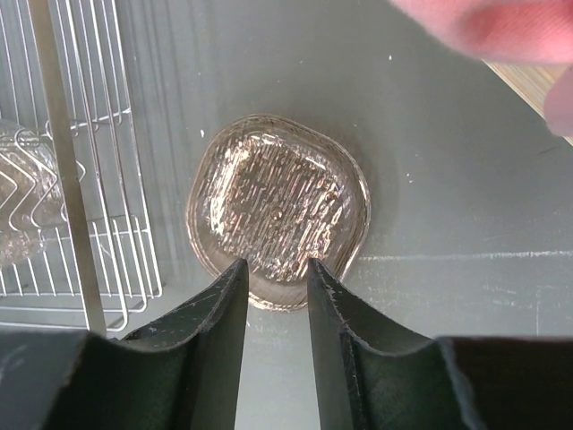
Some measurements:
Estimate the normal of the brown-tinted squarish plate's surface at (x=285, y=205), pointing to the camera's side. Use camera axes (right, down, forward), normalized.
x=-0.37, y=0.13, z=-0.92
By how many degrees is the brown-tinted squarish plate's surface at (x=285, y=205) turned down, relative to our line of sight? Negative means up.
7
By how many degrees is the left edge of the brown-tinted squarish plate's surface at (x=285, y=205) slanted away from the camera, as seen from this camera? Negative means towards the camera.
22
